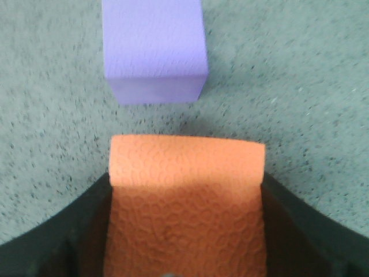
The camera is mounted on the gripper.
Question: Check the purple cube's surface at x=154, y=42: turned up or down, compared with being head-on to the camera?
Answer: up

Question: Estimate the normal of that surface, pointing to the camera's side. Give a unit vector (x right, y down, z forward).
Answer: x=0.05, y=-0.16, z=-0.99

